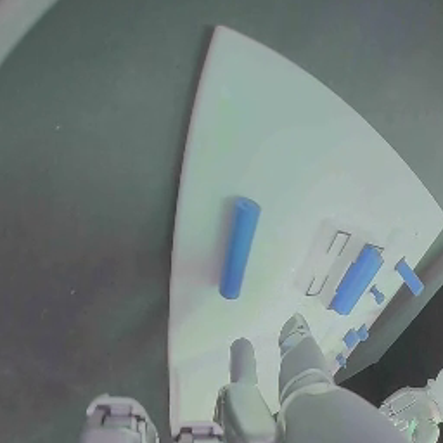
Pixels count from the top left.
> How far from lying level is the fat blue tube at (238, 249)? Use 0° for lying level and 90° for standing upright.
2°
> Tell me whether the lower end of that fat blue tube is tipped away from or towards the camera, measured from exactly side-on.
away from the camera
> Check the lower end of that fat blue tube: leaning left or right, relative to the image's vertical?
left
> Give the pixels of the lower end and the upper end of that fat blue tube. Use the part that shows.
(227, 298) and (250, 199)
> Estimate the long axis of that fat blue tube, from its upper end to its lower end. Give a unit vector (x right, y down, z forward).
(-0.20, 0.90, 0.38)
